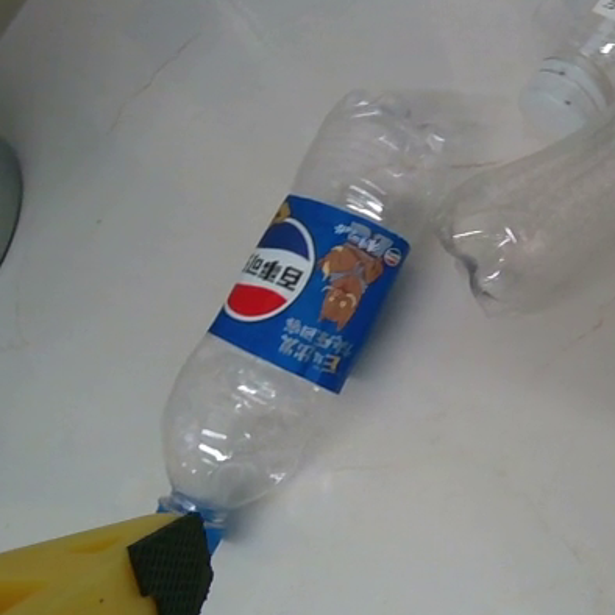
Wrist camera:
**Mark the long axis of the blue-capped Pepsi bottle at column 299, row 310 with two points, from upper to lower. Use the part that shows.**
column 407, row 101 and column 183, row 536

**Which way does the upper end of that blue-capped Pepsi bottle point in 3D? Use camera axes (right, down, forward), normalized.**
[0.44, -0.89, 0.06]

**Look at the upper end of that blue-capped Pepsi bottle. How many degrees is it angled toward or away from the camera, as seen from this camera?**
3° away from the camera.

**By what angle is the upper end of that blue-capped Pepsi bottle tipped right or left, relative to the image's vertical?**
27° right.

